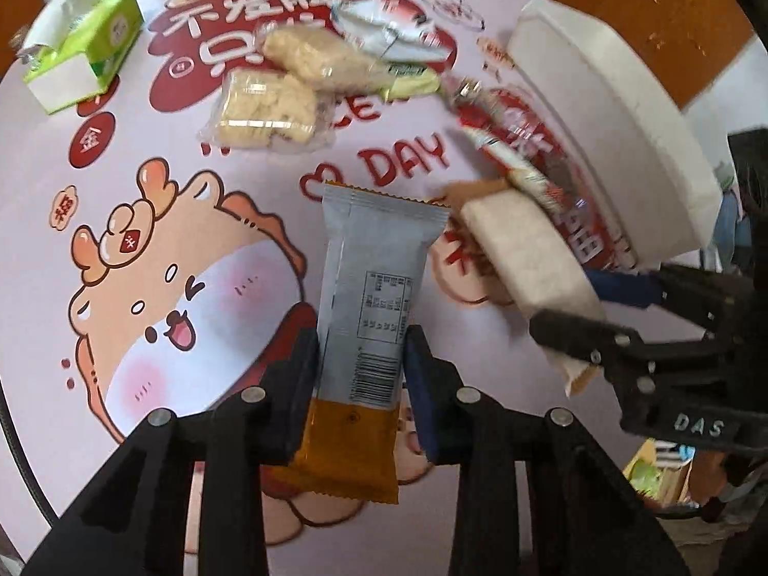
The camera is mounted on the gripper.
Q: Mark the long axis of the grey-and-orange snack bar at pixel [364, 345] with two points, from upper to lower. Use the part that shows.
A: [385, 187] and [339, 501]
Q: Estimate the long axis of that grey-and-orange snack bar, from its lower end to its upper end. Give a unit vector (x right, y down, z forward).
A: x=0.13, y=-0.99, z=0.04
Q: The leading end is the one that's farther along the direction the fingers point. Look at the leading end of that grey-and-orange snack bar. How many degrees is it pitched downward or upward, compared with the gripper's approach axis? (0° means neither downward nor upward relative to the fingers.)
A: 67° upward
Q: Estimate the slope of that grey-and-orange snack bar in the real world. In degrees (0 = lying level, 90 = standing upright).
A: 11°
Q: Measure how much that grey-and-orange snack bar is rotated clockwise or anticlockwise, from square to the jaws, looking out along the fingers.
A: 8° clockwise
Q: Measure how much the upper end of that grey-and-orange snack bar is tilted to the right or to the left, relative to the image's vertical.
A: 8° to the right
